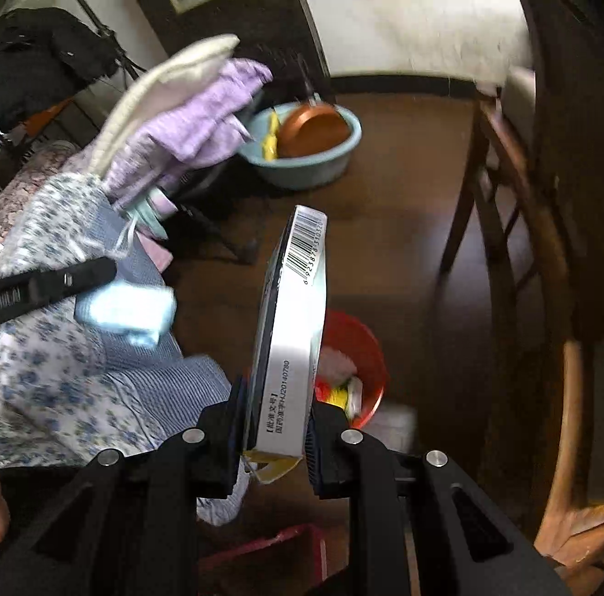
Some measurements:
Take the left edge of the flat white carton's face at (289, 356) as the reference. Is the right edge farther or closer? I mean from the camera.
farther
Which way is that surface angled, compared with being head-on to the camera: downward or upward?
up
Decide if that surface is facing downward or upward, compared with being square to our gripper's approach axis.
up
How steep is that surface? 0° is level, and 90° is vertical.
31 degrees
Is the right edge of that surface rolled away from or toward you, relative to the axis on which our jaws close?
away
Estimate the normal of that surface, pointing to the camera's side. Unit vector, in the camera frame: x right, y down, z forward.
x=0.31, y=-0.43, z=-0.85
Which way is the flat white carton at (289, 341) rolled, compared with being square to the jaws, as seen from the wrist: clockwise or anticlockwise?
clockwise
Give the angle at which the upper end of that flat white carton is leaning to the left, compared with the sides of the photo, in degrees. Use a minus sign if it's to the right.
-9
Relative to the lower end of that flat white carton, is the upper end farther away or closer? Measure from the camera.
farther away
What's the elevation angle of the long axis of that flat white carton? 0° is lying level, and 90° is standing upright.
3 degrees
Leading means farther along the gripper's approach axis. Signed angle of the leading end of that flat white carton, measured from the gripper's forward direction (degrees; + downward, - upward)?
-50
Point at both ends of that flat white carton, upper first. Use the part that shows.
(310, 206) and (266, 475)
